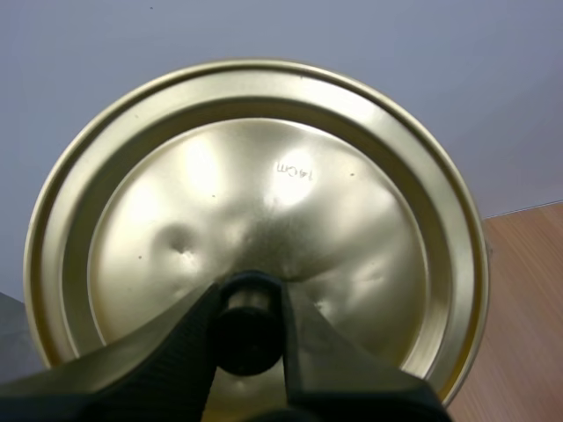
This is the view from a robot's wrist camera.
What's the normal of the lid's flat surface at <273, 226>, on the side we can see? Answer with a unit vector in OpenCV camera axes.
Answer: [-0.01, 0.01, -1.00]
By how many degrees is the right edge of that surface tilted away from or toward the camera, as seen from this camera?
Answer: toward by 2°
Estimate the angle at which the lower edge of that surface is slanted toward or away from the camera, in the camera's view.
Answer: away by 3°
